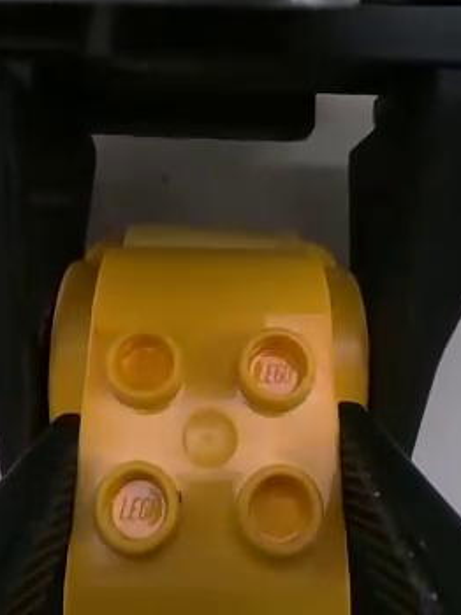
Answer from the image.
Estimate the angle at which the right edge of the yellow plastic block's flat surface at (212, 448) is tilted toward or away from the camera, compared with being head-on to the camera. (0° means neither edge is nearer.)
Away by 2 degrees.
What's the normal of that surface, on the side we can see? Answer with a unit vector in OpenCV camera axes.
(0.06, -0.32, -0.94)
